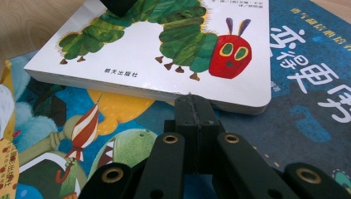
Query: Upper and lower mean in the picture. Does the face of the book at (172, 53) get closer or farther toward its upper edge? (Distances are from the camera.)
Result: farther
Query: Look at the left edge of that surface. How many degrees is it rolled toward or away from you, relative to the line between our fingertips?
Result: 6° away from me
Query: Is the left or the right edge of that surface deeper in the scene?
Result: the left edge
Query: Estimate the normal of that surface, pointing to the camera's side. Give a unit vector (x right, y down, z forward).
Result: (-0.10, -0.54, -0.84)
